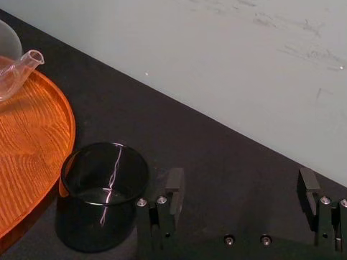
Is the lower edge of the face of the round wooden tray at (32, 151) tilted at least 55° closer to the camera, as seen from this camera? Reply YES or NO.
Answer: NO
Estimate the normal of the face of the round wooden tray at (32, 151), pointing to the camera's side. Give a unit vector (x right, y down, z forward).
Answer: [0.23, -0.76, -0.60]
